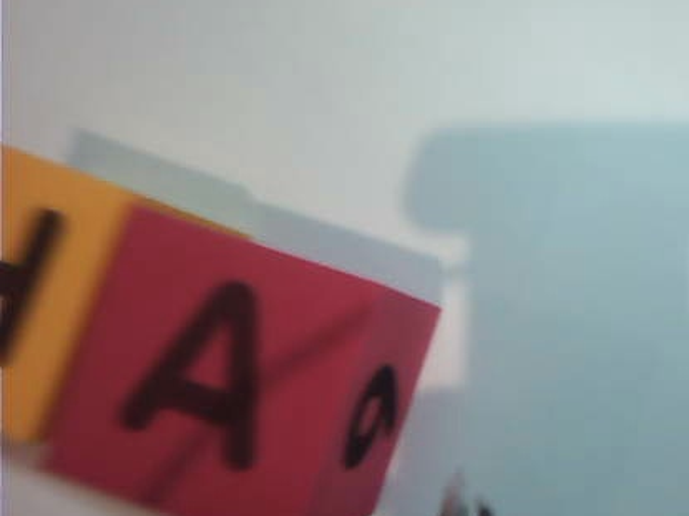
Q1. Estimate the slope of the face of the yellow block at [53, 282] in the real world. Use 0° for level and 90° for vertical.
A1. 1 deg

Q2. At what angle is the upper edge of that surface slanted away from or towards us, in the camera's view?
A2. 4 deg away

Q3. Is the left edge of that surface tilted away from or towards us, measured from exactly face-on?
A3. Away

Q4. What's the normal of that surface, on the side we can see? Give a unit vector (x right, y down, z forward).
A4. (-0.35, -0.07, -0.93)

